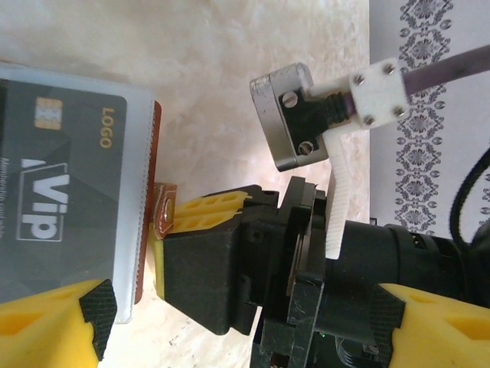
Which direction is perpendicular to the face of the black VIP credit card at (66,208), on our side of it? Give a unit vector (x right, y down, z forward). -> x=0.56, y=0.10, z=-0.82
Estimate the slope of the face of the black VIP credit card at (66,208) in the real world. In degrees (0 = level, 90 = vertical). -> 19 deg
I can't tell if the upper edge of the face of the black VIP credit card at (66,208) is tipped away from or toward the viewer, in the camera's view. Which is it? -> toward
